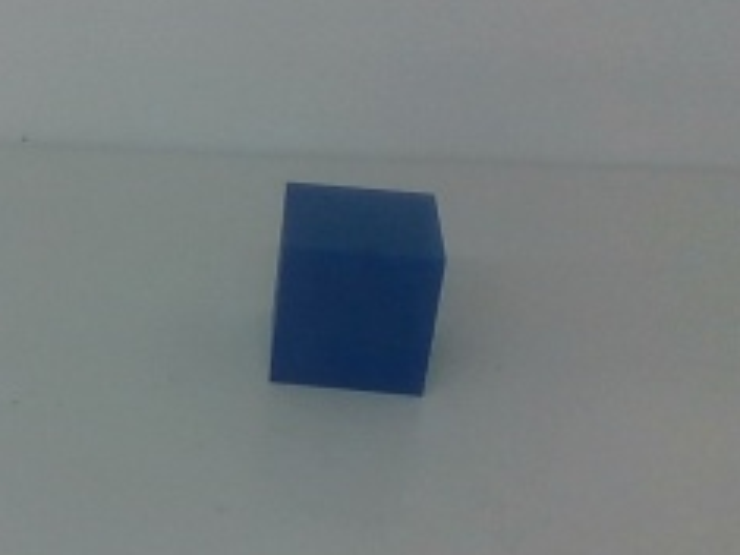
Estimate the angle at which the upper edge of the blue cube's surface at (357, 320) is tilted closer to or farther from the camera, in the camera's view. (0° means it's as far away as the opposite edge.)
36° closer
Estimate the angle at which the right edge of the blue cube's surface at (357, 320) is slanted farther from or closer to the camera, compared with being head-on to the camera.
0°
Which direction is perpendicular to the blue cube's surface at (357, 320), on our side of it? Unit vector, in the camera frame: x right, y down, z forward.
[0.01, 0.56, -0.83]
